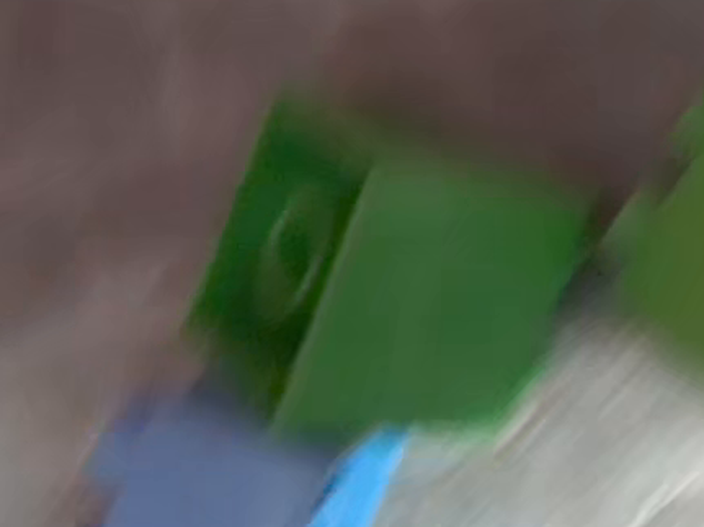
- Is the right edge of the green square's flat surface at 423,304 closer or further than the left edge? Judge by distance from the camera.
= Further
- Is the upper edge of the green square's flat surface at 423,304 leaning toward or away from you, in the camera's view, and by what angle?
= Toward me by 24°
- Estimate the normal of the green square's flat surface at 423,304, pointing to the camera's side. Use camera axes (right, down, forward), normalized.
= [0.38, 0.34, -0.86]
